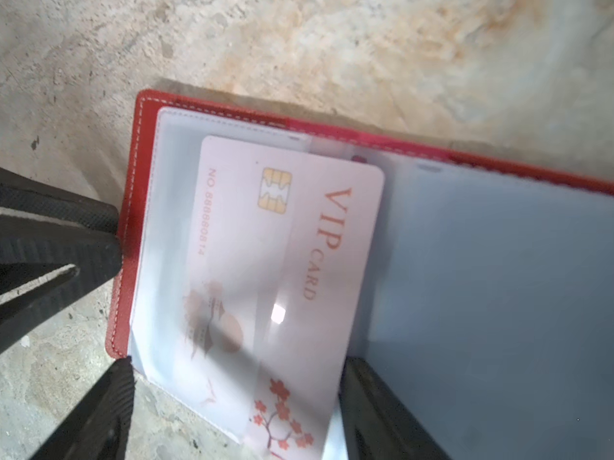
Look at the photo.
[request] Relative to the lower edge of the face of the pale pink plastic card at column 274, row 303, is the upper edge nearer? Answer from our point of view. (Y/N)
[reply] Y
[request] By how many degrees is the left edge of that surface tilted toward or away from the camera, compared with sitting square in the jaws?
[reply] away by 29 degrees
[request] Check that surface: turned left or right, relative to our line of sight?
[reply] left
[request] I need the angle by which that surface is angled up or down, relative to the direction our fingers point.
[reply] up by 22 degrees
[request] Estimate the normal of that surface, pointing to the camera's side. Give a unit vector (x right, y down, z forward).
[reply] x=-0.29, y=0.17, z=-0.94
